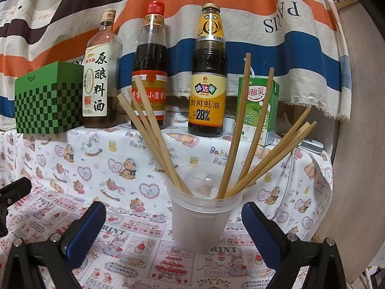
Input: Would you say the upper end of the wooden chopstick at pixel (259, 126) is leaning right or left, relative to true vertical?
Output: Right
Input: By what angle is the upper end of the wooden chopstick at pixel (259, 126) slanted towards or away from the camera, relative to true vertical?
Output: 6 deg towards
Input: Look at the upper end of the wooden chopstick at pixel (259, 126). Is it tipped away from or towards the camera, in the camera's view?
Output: Towards
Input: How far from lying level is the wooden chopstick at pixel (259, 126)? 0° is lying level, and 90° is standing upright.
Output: 80 deg
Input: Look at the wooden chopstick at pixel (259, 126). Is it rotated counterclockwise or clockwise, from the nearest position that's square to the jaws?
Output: Clockwise
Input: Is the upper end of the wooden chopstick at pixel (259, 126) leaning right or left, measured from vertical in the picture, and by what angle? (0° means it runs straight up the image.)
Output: 16 deg right
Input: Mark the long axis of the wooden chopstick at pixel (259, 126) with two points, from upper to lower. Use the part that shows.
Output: (272, 67) and (240, 183)
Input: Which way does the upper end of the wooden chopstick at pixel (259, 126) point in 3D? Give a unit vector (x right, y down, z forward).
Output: x=0.19, y=-0.92, z=-0.35
